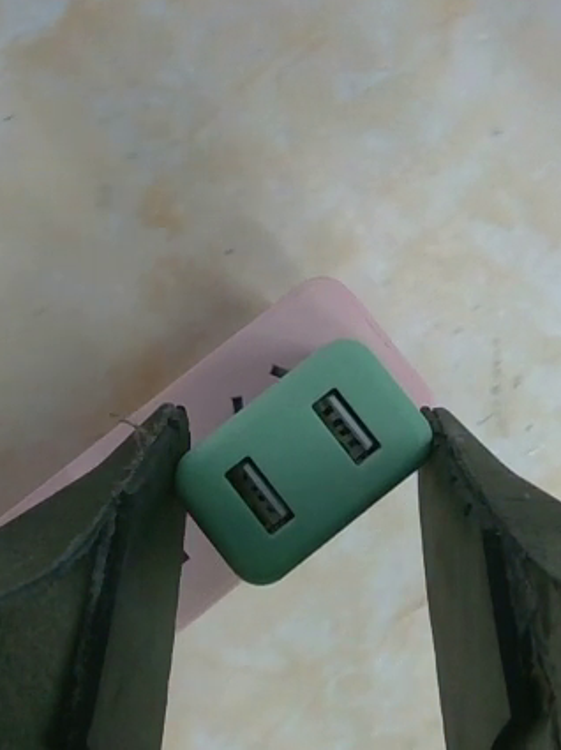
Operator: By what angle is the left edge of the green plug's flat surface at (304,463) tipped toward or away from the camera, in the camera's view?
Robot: 0 degrees.
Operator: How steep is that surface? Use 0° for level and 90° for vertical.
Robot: 20 degrees.
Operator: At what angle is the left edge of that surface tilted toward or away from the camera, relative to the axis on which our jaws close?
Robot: 0 degrees.
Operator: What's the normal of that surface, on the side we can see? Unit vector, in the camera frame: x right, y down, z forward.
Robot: x=-0.03, y=-0.04, z=-1.00
